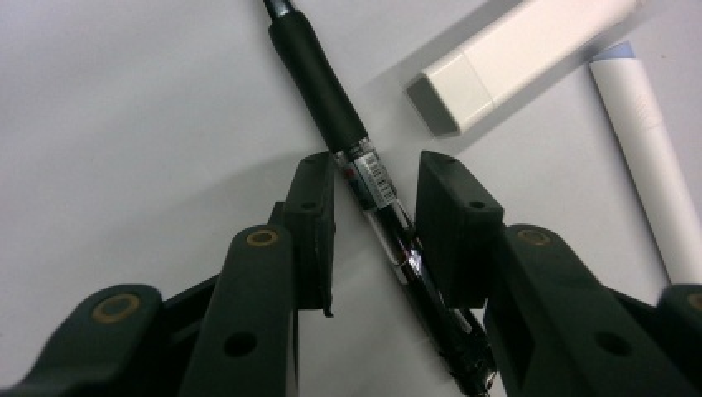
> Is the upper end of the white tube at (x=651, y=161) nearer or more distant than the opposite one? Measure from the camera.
Nearer.
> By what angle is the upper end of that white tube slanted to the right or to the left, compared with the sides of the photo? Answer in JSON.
{"direction": "left", "degrees": 20}
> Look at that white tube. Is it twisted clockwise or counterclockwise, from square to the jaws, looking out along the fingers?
CCW.
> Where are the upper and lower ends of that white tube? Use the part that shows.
(x=609, y=49) and (x=696, y=282)
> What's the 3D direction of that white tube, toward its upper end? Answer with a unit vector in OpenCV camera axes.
x=-0.44, y=-0.89, z=-0.12
